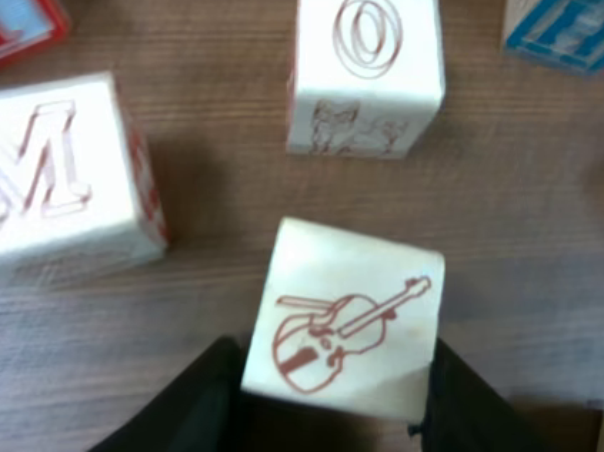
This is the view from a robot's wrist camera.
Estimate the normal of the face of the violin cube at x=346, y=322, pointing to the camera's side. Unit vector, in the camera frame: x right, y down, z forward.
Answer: [0.00, -0.21, -0.98]
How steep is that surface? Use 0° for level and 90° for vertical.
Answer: 5 degrees
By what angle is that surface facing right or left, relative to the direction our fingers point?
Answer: 5 degrees right
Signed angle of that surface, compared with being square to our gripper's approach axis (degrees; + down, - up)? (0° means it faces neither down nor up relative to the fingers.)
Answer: -42
